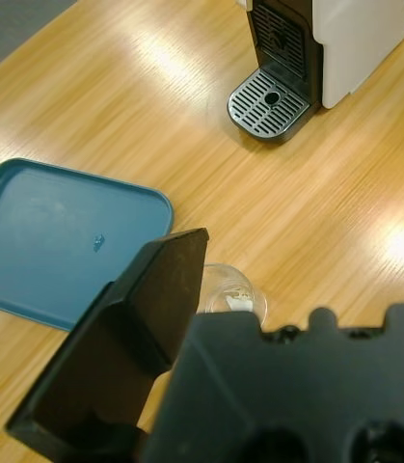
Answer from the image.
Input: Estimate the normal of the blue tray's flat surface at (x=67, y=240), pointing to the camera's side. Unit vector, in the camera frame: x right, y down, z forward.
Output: (-0.33, -0.29, -0.90)
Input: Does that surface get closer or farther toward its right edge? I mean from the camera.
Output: Closer.
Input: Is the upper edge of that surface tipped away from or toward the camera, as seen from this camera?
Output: Away.
